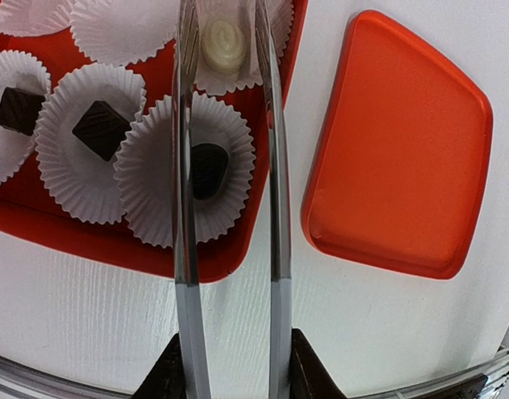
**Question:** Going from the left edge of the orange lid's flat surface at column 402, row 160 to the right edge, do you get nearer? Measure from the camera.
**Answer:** no

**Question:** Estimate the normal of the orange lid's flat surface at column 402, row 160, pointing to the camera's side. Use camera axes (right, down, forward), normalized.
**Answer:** (0.23, 0.12, -0.97)

